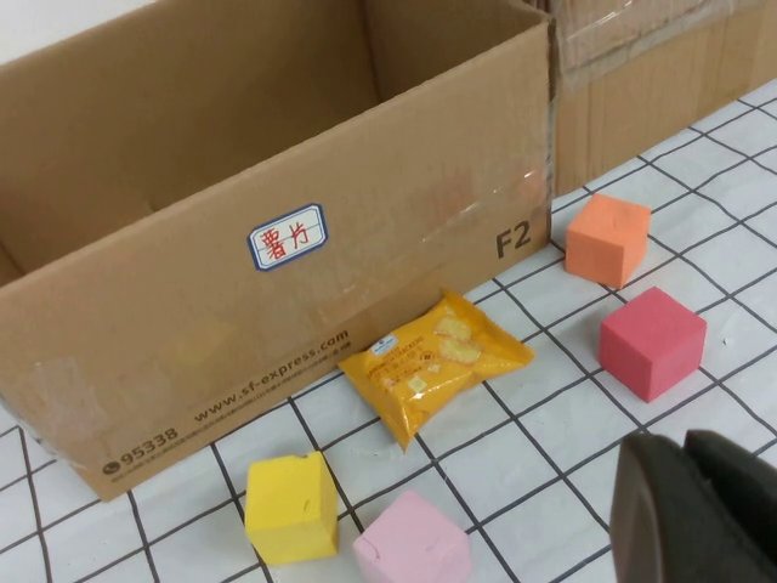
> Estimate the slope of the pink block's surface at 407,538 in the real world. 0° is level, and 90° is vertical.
1°
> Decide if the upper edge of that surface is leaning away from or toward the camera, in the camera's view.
away
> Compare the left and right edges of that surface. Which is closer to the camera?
right
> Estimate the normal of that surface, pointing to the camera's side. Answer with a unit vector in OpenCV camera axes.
x=-0.16, y=-0.68, z=-0.72
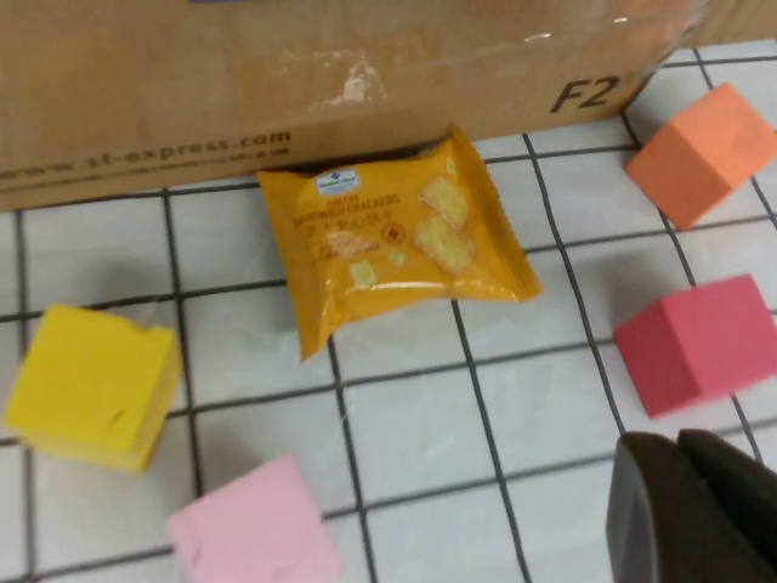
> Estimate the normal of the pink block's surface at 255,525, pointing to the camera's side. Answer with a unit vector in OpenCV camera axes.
x=0.19, y=-0.40, z=-0.90
